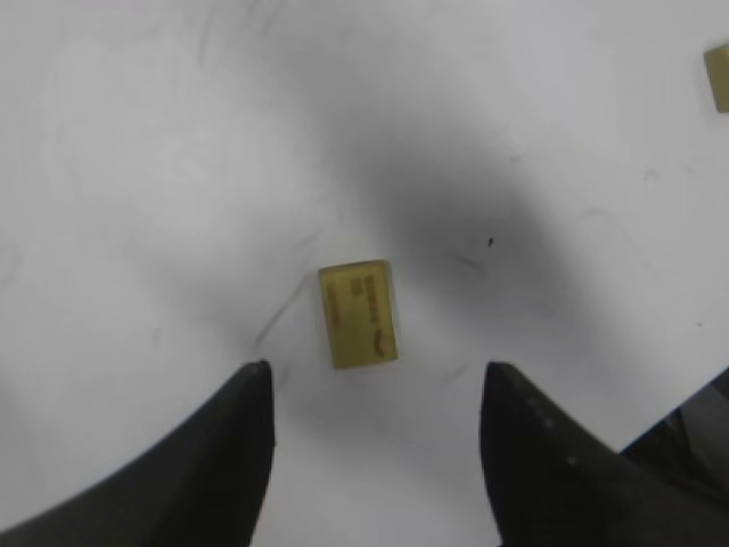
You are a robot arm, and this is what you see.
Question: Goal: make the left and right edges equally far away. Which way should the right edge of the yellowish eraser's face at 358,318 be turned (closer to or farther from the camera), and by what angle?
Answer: turn it closer to the camera by 5°

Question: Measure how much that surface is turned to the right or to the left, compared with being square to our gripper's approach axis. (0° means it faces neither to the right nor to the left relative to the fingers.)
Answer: to the right by 6°

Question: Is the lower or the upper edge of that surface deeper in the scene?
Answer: the lower edge

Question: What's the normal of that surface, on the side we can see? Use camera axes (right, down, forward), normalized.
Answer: [0.09, 0.16, -0.98]

